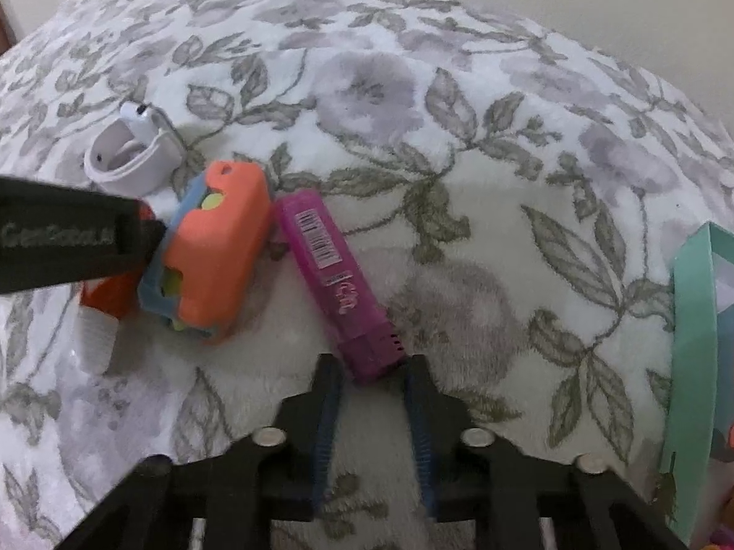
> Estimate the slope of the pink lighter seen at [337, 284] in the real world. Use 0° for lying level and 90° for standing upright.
3°
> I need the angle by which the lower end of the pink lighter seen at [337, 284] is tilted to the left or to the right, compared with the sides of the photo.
27° right
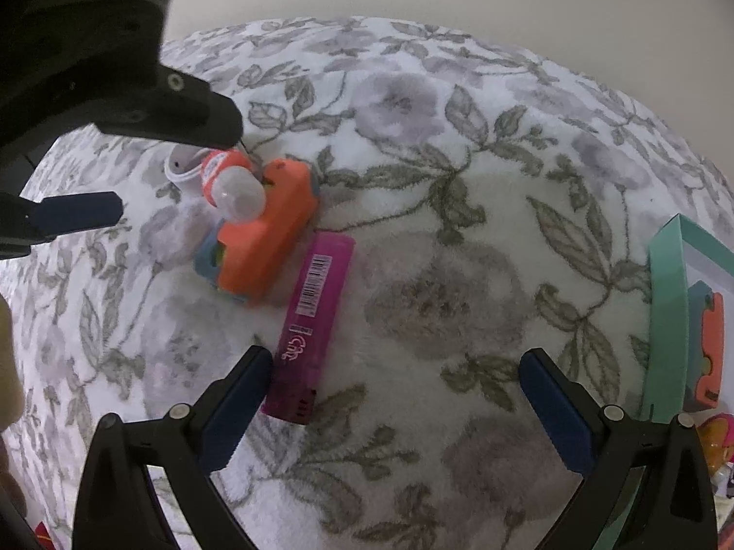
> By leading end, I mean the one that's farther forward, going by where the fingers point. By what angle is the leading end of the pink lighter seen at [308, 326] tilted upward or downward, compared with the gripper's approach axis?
48° up
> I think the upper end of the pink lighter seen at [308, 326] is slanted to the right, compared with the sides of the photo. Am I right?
Yes
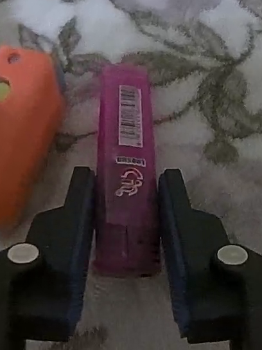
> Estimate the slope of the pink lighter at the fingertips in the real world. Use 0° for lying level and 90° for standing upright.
7°
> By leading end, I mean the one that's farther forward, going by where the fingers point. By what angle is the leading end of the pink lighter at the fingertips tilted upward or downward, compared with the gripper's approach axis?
34° up
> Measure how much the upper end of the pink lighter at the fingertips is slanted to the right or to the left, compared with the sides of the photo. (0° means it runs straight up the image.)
1° left
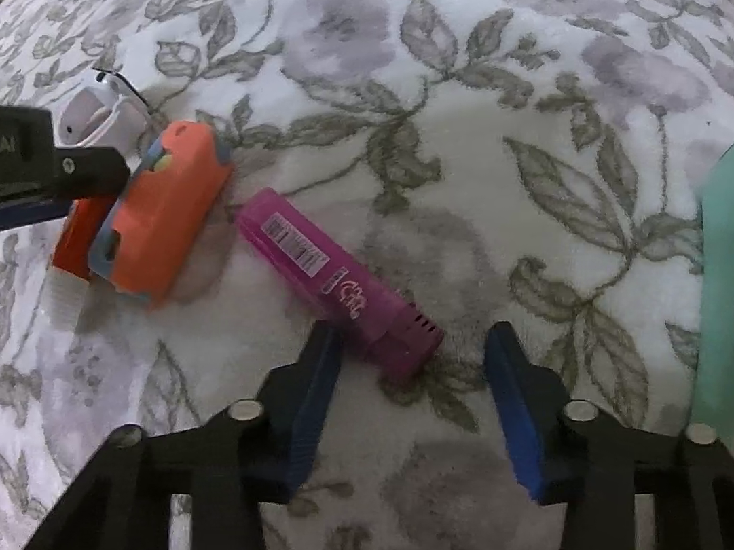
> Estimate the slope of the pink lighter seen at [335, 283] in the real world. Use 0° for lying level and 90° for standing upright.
1°
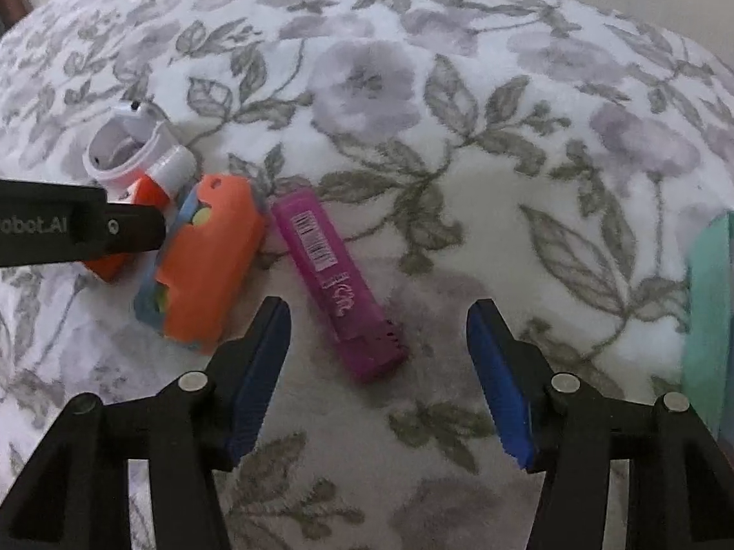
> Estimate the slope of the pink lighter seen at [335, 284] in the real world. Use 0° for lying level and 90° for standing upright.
1°
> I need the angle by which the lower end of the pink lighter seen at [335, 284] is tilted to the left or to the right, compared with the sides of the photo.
28° right
